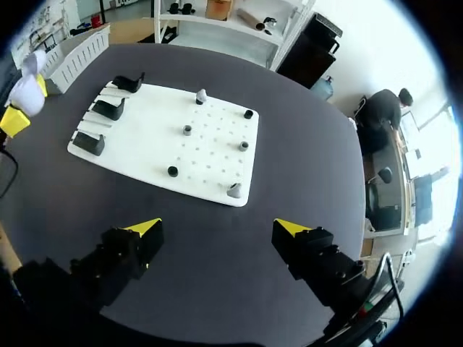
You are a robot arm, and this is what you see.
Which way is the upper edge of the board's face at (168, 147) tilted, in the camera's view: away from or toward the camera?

away

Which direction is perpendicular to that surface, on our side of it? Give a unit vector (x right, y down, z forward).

(0.28, -0.28, -0.92)

